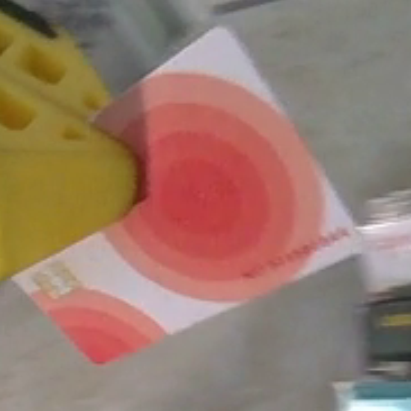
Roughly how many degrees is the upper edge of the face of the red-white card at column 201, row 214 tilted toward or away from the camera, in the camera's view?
31° toward.
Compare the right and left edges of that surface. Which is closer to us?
Right.
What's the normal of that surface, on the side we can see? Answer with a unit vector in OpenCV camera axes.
(-0.28, 0.48, -0.83)
